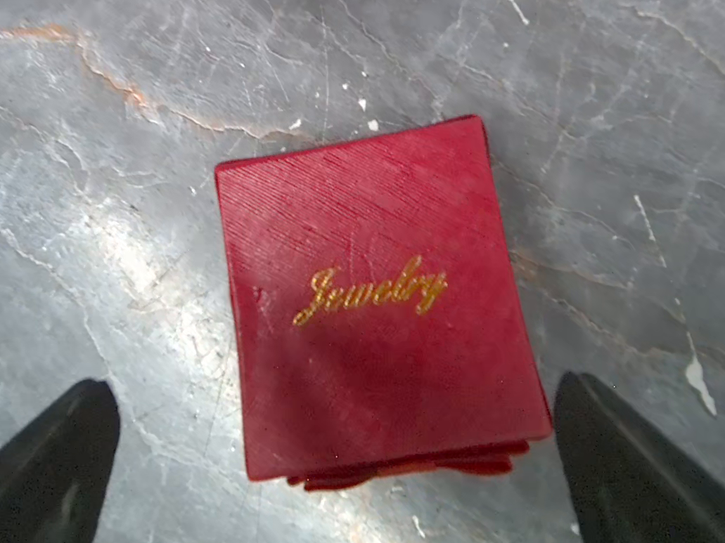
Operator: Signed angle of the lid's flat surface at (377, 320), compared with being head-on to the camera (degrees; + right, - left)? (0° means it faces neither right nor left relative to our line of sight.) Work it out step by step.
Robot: Normal (right, down, forward): (-0.05, 0.06, -1.00)
Result: -1
